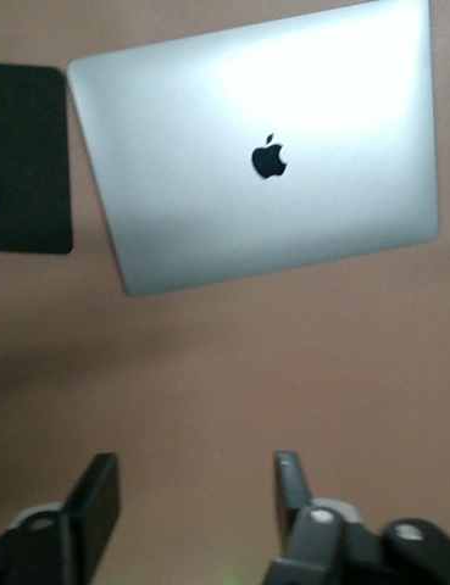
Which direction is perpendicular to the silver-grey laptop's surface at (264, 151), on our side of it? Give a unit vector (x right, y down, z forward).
[0.05, 0.31, -0.95]
